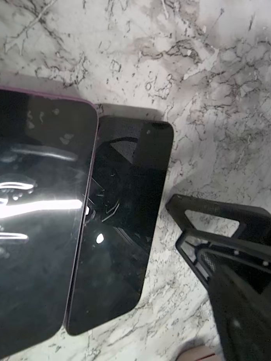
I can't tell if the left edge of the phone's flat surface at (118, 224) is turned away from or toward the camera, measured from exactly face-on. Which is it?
toward
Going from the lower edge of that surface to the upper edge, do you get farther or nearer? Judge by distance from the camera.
nearer
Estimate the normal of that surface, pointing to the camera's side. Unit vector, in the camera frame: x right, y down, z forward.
(0.68, 0.35, -0.64)
